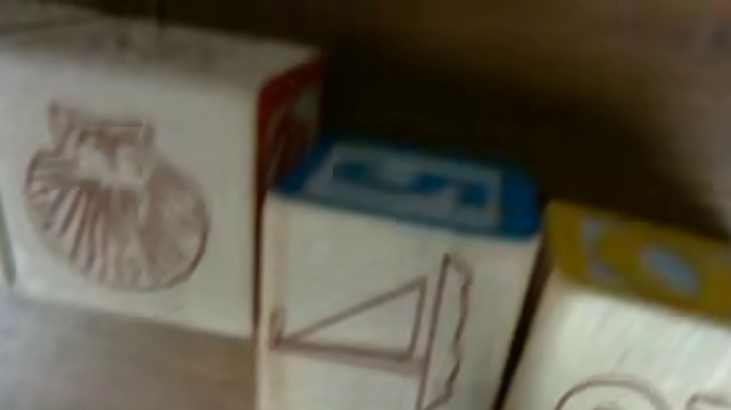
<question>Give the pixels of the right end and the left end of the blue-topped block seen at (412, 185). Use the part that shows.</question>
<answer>(542, 213) and (280, 158)</answer>
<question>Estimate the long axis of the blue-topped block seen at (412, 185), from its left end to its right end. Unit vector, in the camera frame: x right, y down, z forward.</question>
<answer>[0.97, 0.20, -0.16]</answer>
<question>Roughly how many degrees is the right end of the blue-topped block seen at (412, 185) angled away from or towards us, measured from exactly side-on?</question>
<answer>Towards by 6°.</answer>
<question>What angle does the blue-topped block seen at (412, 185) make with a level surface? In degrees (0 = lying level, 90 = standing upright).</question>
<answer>2°.</answer>
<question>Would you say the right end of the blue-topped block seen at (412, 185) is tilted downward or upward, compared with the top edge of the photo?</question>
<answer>Down.</answer>
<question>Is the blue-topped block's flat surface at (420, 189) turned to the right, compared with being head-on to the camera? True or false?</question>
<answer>True.</answer>
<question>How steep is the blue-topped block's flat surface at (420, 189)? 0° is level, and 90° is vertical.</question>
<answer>89°.</answer>
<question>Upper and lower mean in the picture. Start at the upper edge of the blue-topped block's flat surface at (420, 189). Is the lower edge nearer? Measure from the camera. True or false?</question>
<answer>True.</answer>
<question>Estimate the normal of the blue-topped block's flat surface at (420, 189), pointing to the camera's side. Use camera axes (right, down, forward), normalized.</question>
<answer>[0.14, -0.93, -0.34]</answer>
